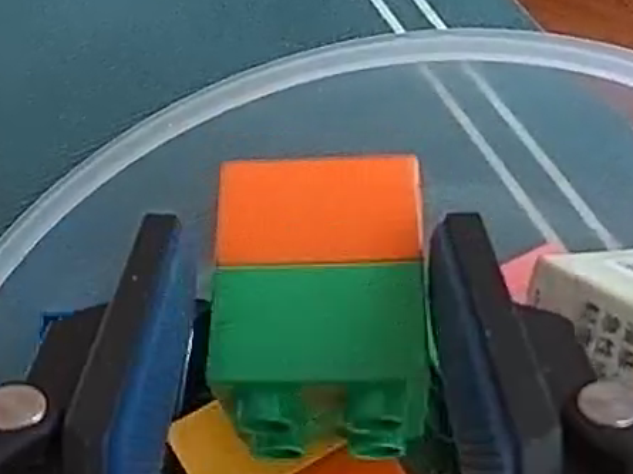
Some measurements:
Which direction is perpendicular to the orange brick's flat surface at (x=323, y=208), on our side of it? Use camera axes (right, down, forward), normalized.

x=-0.12, y=-0.49, z=-0.86

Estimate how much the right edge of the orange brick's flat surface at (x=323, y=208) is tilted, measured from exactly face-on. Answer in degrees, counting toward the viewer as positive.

8

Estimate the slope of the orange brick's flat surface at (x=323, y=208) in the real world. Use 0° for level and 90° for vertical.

8 degrees.

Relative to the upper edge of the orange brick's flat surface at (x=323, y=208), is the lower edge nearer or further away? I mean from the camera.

Nearer.

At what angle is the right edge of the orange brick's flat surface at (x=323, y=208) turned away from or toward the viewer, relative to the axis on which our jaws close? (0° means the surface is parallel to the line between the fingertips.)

Toward by 8 degrees.

